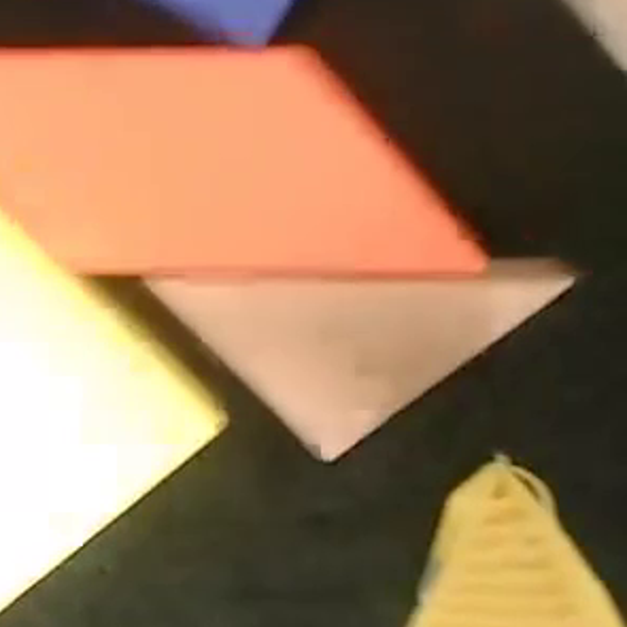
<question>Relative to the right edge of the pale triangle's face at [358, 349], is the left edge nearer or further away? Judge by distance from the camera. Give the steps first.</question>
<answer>Normal (right, down, forward): x=0.18, y=0.44, z=-0.88
Result: nearer</answer>
